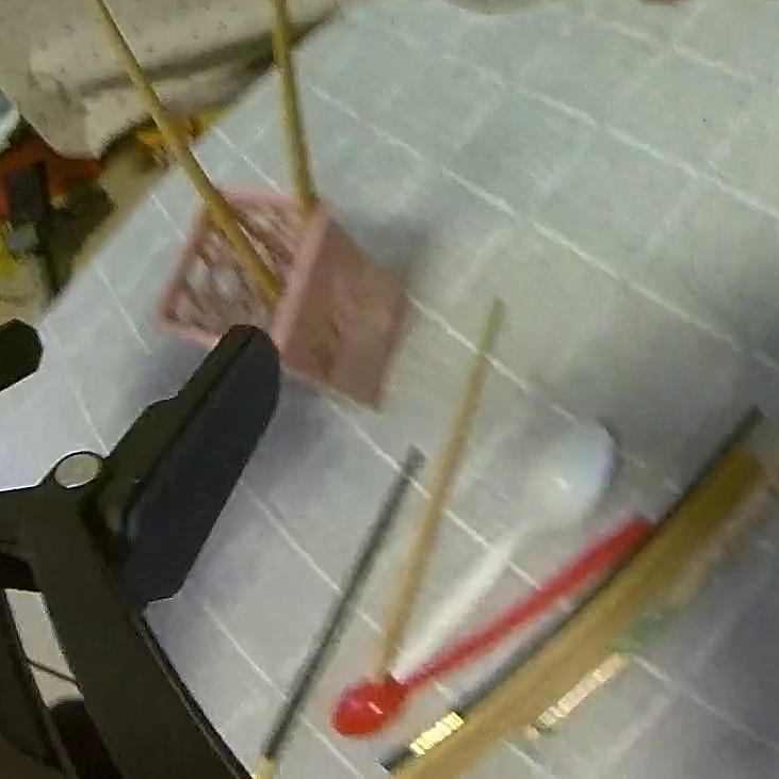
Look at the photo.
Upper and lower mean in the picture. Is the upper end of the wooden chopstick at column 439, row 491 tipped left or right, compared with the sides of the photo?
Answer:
Right
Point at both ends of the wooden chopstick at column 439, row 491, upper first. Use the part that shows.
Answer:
column 501, row 300 and column 380, row 677
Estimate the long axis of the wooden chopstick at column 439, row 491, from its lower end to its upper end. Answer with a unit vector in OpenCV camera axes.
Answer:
x=0.34, y=-0.94, z=0.09
